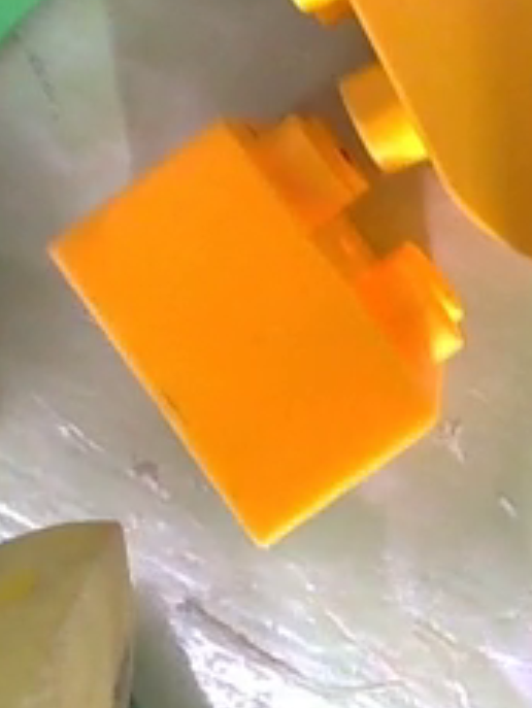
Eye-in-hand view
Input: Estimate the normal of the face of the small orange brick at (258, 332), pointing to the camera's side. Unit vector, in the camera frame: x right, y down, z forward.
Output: x=-0.12, y=0.15, z=-0.98
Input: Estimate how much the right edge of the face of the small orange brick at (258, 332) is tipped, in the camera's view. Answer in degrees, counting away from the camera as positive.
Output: -7
